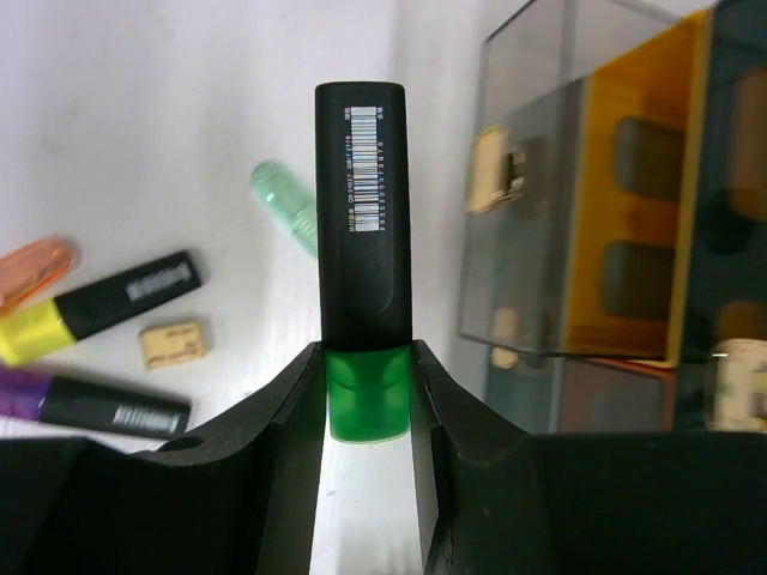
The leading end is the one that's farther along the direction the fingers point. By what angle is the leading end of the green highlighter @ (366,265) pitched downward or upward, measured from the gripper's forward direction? 51° upward.
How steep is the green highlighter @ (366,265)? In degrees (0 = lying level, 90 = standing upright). 8°.
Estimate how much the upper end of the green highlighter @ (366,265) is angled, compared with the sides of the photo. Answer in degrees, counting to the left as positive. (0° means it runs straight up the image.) 1
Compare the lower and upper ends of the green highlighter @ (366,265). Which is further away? The lower end.
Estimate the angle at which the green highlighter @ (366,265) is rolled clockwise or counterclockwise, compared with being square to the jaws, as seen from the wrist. 0°.
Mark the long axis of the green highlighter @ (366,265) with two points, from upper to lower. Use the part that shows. (363,82) and (369,440)
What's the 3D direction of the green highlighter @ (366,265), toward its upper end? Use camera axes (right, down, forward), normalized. x=-0.01, y=-0.98, z=-0.18
